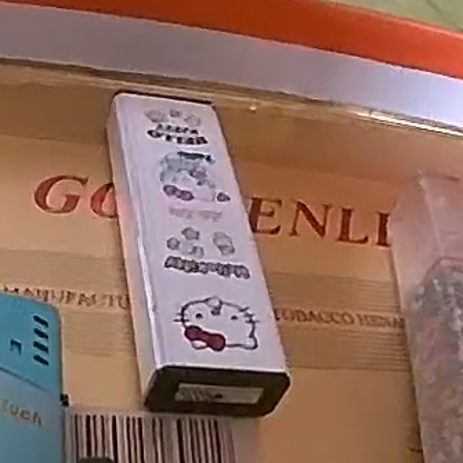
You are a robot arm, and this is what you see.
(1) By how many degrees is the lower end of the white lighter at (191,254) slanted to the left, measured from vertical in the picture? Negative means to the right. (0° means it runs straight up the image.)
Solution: -10
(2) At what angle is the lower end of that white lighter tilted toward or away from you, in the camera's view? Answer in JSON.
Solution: {"direction": "toward", "degrees": 44}
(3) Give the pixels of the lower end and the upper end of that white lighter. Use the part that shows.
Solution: (219,424) and (157,85)
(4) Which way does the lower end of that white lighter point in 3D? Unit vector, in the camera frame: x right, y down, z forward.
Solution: x=0.17, y=0.72, z=-0.67
